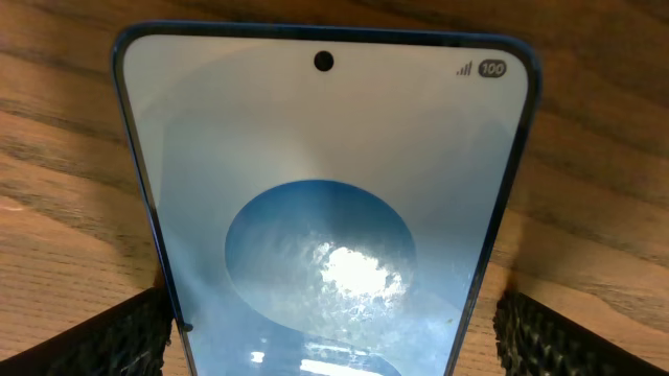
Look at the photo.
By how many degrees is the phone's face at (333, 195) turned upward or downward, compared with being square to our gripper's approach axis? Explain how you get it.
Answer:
Normal (right, down, forward): (-0.03, 0.45, -0.89)
Fingers: (0.01, -0.44, 0.90)
Result: down by 1 deg
